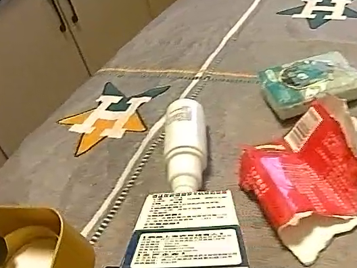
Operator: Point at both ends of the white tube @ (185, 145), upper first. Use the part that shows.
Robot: (183, 99) and (186, 192)
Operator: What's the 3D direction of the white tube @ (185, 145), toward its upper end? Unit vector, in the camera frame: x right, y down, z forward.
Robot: [-0.01, -0.72, 0.70]
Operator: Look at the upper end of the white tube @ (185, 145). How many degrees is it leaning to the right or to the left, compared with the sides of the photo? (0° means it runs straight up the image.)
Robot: Left by 2°
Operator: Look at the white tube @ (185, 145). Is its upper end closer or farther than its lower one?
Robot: Farther
